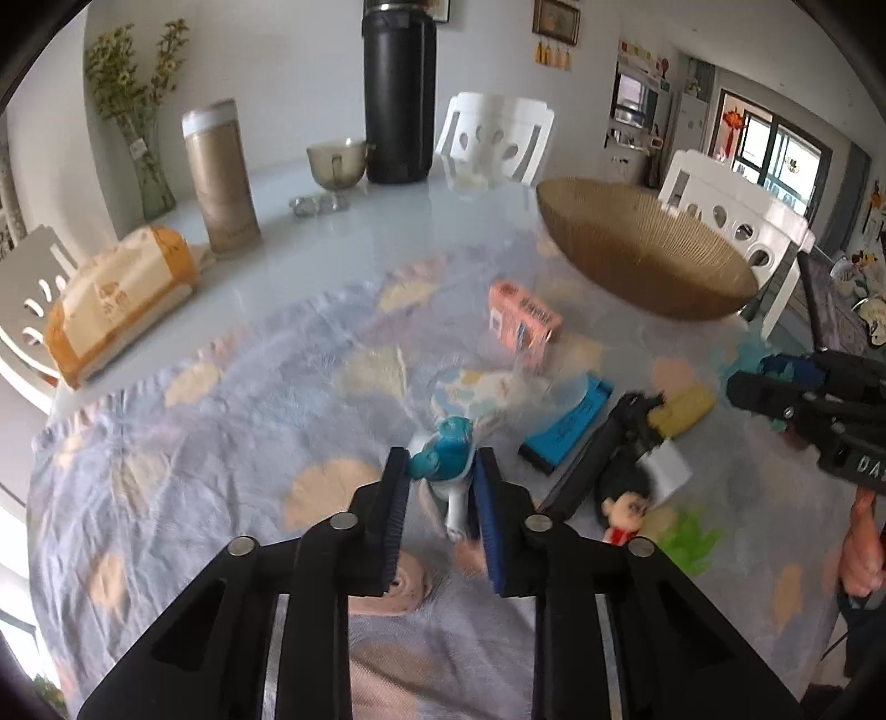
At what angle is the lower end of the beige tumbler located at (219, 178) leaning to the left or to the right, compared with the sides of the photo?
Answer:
11° to the right
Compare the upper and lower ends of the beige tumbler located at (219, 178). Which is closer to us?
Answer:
the upper end
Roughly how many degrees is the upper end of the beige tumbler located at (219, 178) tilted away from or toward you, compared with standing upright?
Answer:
0°
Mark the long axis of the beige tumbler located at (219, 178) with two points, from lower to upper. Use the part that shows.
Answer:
(237, 252) and (208, 105)
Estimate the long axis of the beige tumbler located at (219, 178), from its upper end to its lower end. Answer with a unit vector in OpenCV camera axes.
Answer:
(-0.04, 0.70, 0.71)
